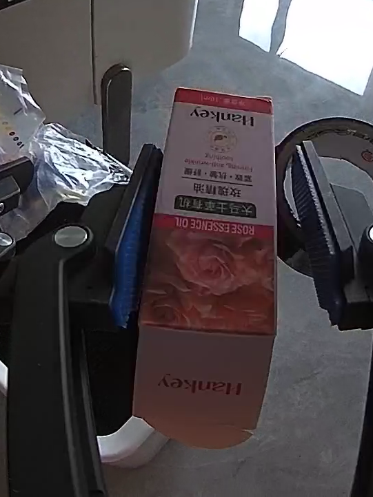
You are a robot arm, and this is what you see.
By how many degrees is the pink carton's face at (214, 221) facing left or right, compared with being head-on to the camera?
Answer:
Right by 6°.
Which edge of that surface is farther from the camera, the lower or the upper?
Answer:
Upper.
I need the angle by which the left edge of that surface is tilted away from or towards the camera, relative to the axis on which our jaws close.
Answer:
Towards by 6°.
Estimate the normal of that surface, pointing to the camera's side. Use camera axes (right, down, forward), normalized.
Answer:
(0.03, -0.40, -0.91)
